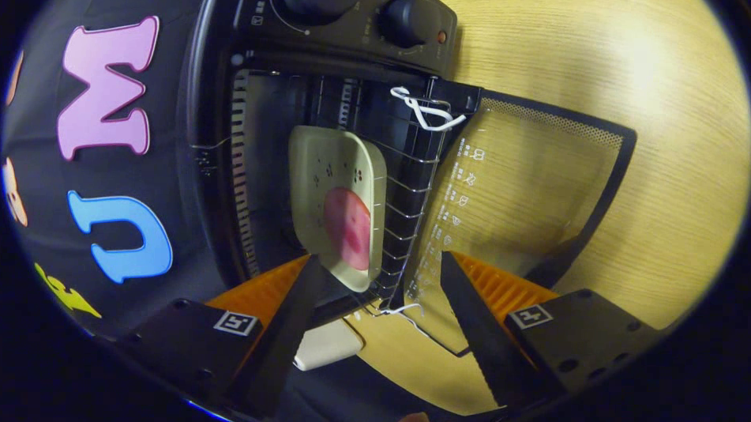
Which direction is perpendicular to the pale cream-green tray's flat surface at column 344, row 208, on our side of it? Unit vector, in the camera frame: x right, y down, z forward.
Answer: (-0.79, 0.24, -0.57)
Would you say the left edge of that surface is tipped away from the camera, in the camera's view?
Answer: Yes
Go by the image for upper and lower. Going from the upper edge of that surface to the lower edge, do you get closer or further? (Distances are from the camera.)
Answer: Further
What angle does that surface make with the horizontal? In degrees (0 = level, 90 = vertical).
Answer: 5°
